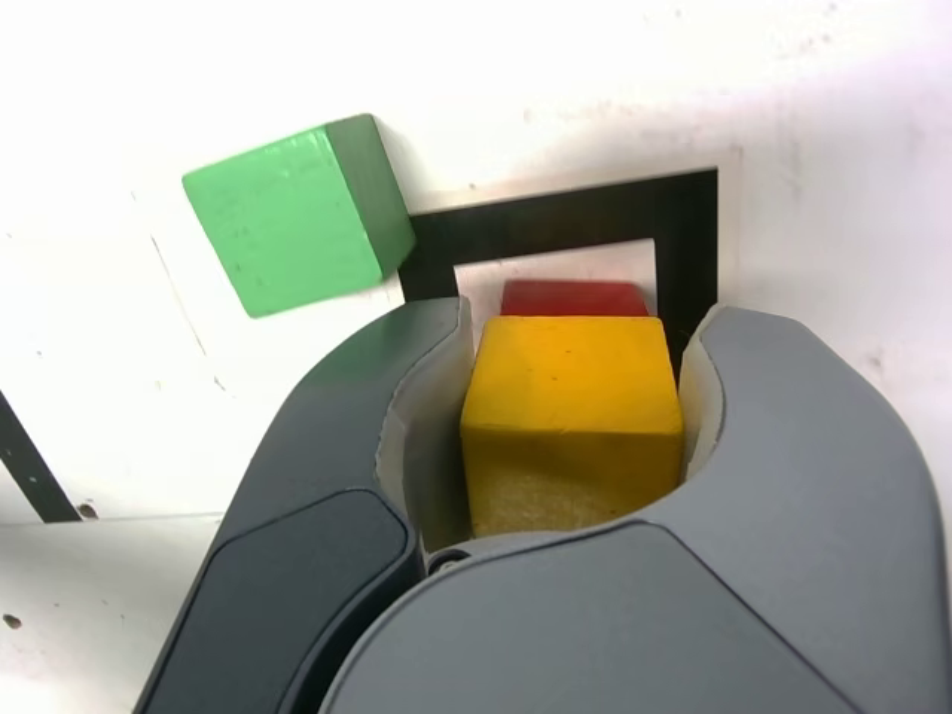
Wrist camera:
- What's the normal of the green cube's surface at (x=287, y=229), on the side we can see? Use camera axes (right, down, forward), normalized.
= [-0.09, 0.44, -0.90]
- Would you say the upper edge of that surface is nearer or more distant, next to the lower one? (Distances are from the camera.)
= nearer
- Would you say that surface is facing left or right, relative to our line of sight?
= left
